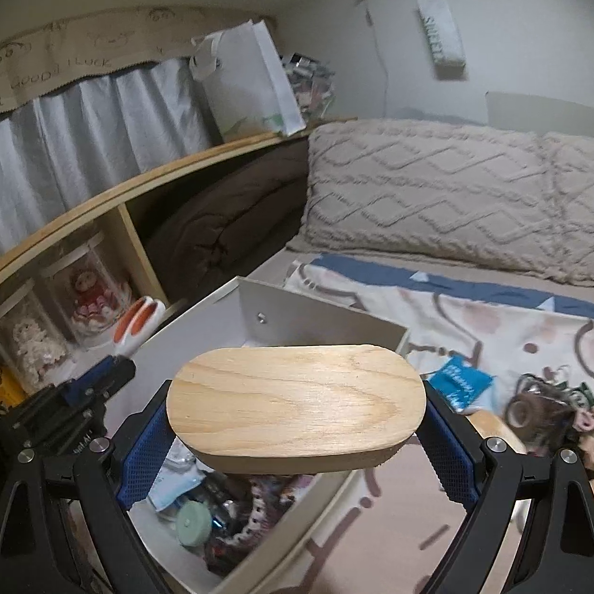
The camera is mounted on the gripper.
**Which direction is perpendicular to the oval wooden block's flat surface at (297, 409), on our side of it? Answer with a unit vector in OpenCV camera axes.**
x=-0.01, y=-0.75, z=-0.66

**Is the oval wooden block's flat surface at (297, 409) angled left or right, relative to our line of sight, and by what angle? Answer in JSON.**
{"direction": "left", "degrees": 1}

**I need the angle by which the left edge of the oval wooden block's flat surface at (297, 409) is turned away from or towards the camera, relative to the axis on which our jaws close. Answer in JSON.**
{"direction": "away", "degrees": 1}

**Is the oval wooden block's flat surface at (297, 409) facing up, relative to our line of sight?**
Yes.

